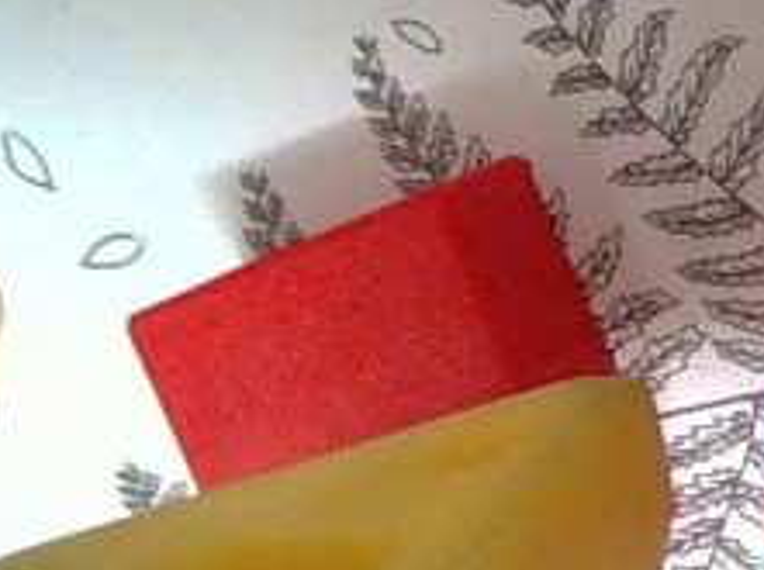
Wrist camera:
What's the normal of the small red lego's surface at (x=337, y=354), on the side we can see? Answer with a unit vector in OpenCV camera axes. x=-0.54, y=0.20, z=-0.82
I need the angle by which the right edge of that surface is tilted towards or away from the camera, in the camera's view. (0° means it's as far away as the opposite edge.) 35 degrees towards the camera
